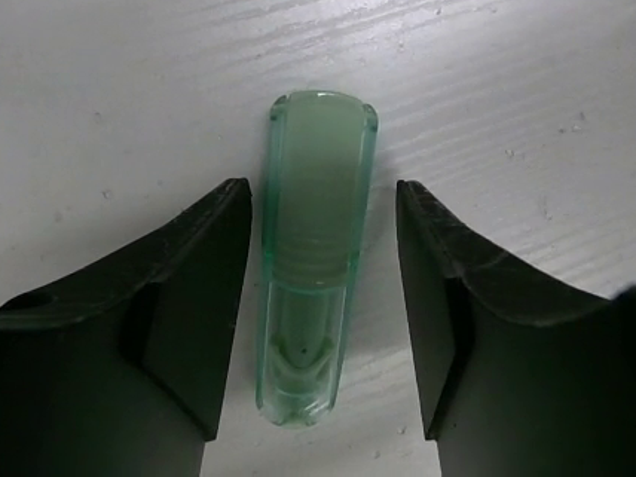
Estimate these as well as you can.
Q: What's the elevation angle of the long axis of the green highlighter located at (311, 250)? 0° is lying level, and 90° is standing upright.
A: 4 degrees
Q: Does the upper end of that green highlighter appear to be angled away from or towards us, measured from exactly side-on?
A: towards
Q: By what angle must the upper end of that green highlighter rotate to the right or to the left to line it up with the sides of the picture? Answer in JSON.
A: {"turn": "left", "degrees": 6}
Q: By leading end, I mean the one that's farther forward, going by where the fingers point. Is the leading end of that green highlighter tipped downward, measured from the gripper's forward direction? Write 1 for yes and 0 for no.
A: 0
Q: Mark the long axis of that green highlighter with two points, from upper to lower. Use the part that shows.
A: (328, 92) and (293, 426)
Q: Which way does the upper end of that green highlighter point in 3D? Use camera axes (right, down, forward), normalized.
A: [0.10, -0.96, -0.25]
